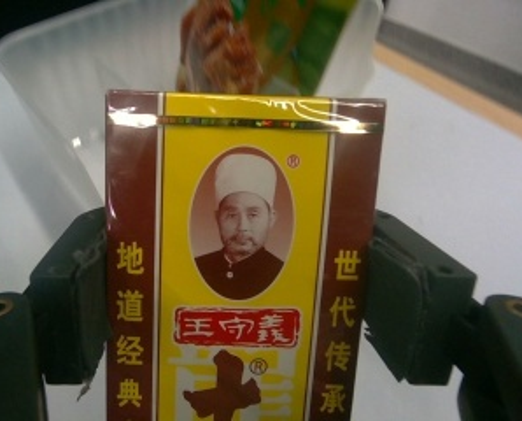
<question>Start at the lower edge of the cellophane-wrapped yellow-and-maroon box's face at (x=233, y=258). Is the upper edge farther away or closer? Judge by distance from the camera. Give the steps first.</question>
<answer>Normal (right, down, forward): (0.16, 0.14, -0.98)
Result: Closer</answer>
